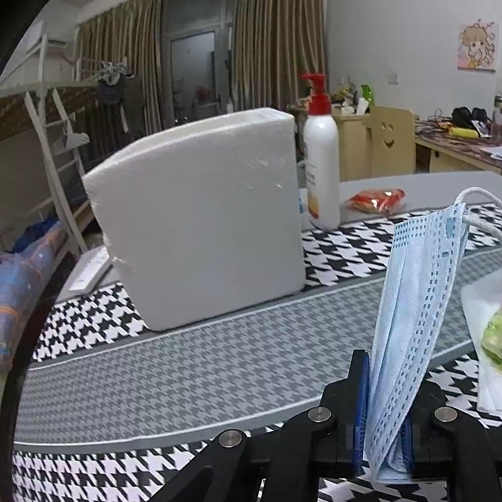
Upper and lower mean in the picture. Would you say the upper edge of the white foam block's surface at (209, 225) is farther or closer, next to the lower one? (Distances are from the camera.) closer
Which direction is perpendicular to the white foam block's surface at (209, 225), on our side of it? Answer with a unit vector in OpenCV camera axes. [0.10, 0.49, -0.87]
